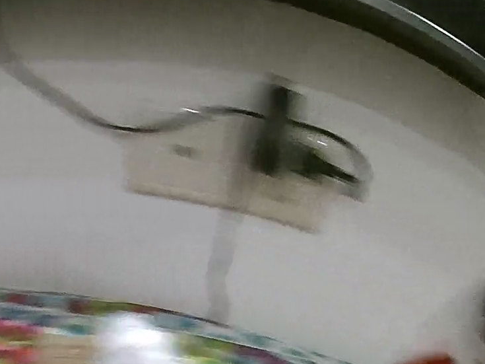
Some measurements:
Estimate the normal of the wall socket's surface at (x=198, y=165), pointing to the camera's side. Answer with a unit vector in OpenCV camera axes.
x=0.05, y=0.14, z=-0.99
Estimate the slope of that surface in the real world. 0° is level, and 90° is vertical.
90°
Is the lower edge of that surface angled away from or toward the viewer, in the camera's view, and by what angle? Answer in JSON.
{"direction": "away", "degrees": 6}
